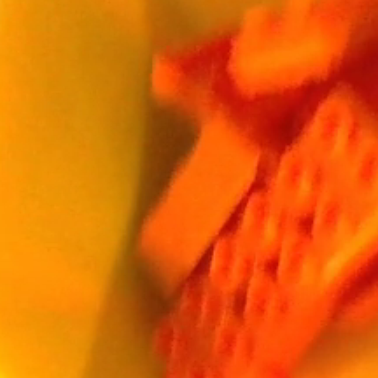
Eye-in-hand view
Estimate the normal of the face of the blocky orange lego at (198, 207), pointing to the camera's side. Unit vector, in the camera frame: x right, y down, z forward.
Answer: (-0.70, -0.02, -0.71)
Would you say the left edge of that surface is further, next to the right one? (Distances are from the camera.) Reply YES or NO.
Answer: YES
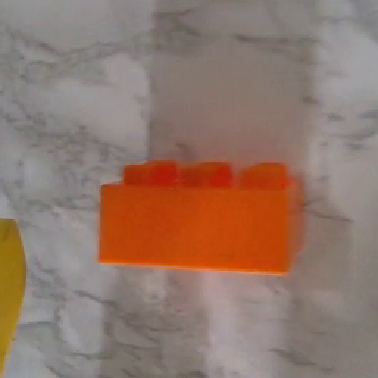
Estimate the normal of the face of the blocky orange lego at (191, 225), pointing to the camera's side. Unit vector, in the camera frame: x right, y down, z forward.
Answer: (-0.30, 0.05, -0.95)
